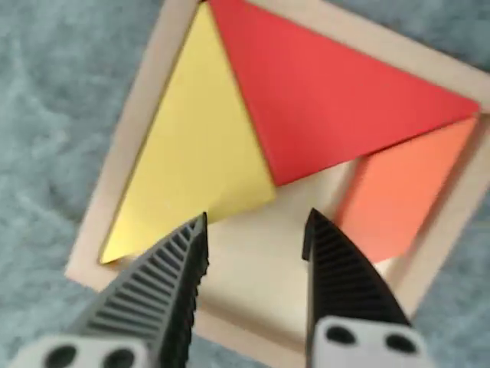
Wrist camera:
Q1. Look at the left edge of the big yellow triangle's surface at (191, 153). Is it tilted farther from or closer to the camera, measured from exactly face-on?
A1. Farther.

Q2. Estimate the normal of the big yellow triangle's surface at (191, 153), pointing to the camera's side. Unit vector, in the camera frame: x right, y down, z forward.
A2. [-0.08, 0.21, -0.97]

